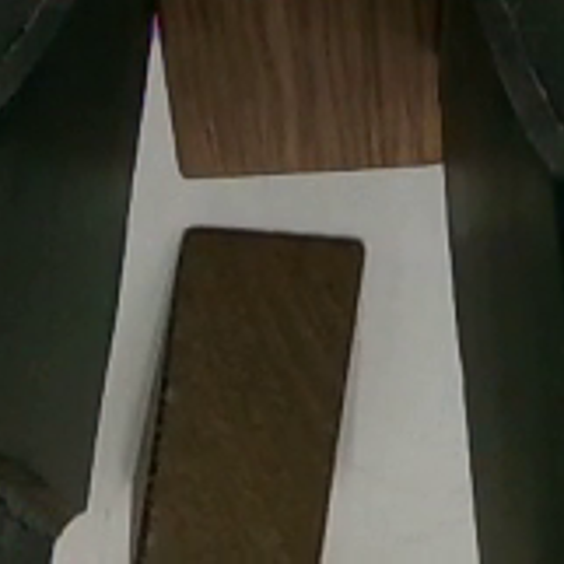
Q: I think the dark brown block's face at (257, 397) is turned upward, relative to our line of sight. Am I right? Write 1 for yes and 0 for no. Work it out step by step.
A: Normal (right, down, forward): [0.13, 0.37, -0.92]
Result: 0
